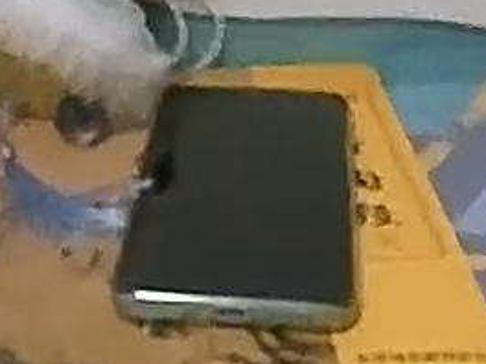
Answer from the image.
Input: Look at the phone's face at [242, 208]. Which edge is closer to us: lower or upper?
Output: lower
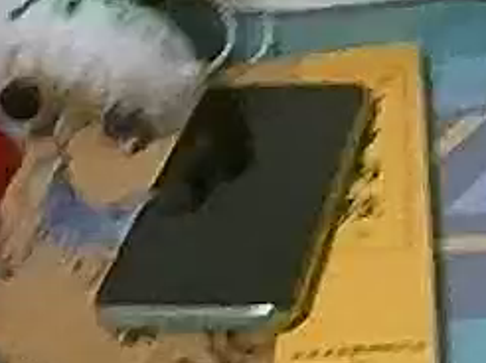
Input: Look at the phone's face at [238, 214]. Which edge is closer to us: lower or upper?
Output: lower
